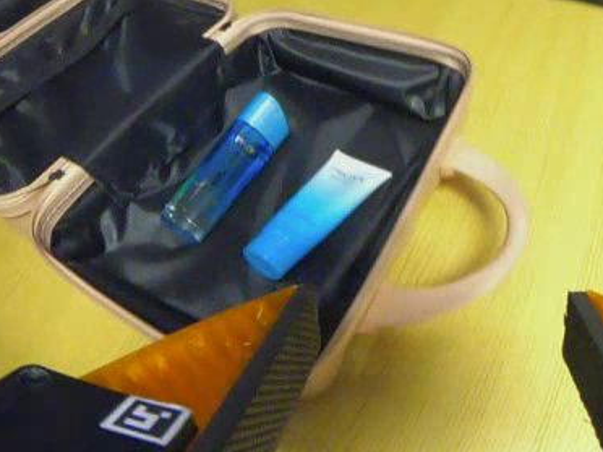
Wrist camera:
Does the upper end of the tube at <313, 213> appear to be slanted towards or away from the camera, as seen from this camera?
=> away
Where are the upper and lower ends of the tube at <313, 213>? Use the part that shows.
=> <369, 156> and <257, 269>
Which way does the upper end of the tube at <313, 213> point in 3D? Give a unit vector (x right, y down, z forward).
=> [0.62, -0.70, 0.35]
